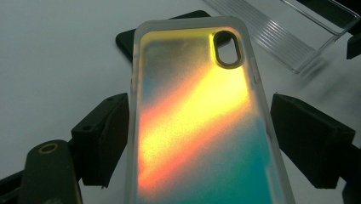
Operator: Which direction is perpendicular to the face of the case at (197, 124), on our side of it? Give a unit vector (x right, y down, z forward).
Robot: [-0.03, -0.41, -0.91]
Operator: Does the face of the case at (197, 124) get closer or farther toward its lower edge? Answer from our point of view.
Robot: closer
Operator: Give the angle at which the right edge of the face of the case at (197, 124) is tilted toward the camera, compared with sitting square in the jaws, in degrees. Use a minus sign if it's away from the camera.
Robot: 2
